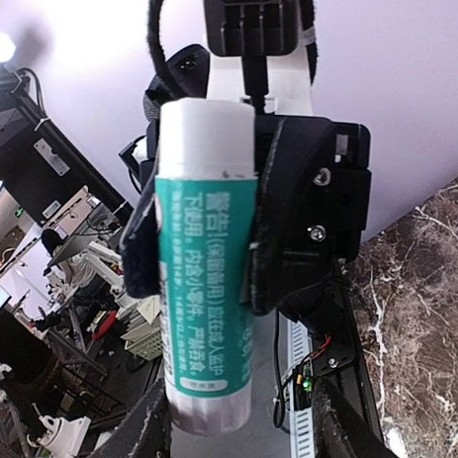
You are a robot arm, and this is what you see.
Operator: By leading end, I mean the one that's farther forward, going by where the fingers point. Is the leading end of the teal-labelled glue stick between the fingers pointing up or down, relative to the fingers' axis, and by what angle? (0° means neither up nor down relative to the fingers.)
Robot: 74 degrees up.
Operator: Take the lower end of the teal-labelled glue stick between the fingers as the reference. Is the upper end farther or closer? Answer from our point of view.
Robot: Closer.
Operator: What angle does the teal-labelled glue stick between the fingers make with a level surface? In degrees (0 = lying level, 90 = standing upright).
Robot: 47 degrees.
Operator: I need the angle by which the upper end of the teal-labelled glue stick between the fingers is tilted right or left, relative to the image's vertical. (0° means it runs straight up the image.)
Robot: 0 degrees.
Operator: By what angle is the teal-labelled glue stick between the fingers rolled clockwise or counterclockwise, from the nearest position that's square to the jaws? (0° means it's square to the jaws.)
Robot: 2 degrees clockwise.
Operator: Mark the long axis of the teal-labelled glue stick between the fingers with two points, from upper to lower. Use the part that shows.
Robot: <207, 98> and <209, 435>
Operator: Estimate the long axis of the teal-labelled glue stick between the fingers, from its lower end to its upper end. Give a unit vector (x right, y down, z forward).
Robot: x=0.01, y=-0.98, z=-0.20
